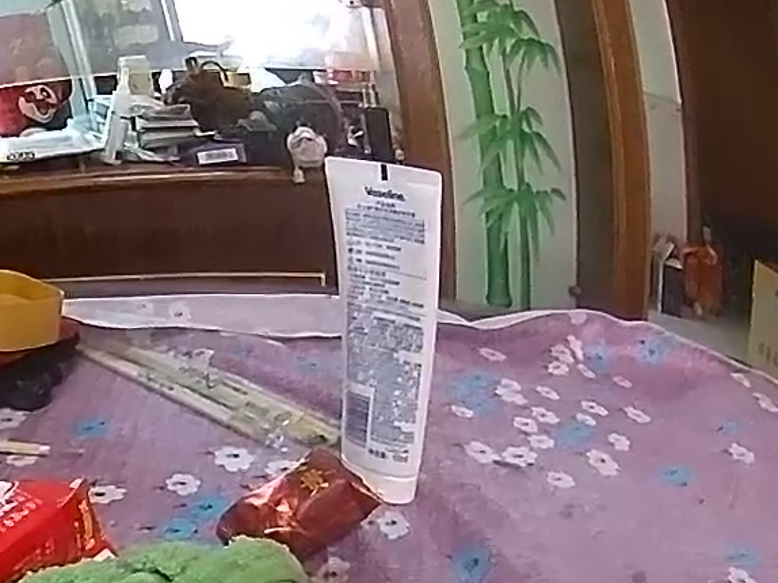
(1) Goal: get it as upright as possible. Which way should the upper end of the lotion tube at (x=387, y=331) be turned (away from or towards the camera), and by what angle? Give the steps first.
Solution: Ends: upper (x=375, y=159); lower (x=380, y=503)
Axis, lower to upper (right, down, forward): (0.03, -0.99, -0.14)
Up: (0.07, -0.96, -0.26)
Result: turn it towards the camera by 7 degrees
